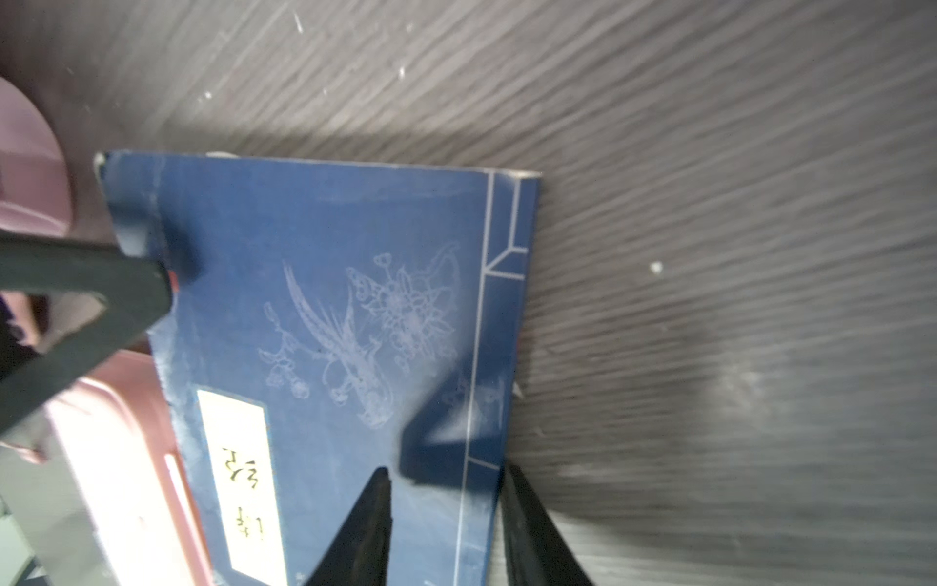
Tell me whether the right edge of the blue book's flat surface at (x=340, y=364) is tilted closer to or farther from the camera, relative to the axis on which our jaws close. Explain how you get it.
Normal (right, down, forward): (-0.22, 0.27, -0.94)
Line between the fingertips: (1.00, 0.00, 0.07)
Result: closer to the camera

